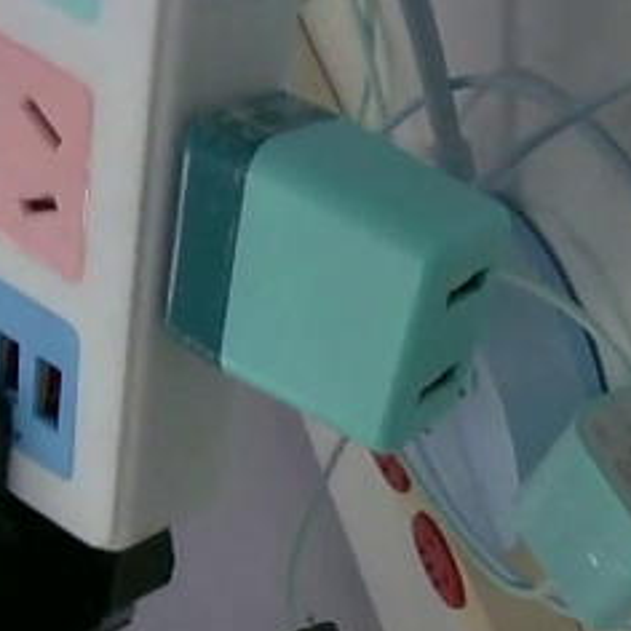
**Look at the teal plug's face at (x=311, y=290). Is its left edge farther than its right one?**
Yes.

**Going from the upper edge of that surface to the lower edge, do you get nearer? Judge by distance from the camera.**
No.

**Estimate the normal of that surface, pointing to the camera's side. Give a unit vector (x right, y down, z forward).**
(-0.62, 0.31, -0.72)

